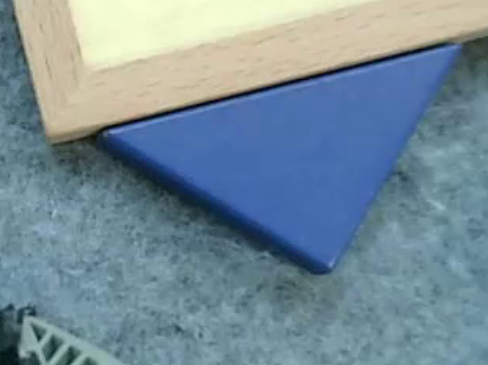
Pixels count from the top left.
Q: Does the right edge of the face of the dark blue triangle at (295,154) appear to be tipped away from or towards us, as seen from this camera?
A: away from us
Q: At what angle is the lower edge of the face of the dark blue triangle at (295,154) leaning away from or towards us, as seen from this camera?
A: 10 deg towards us
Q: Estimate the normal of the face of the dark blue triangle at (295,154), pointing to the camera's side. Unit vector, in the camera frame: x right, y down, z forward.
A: x=0.22, y=-0.14, z=-0.97
